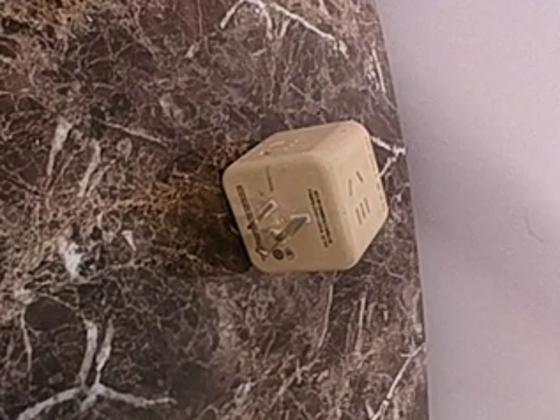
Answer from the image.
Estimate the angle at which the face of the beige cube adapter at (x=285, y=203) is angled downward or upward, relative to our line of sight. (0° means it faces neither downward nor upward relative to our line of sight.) 24° down
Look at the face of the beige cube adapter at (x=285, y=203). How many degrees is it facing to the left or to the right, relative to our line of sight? 26° left
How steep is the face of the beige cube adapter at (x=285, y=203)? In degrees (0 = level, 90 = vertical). 90°
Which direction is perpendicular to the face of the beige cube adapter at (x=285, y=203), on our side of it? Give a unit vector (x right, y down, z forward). [-0.41, 0.38, -0.83]
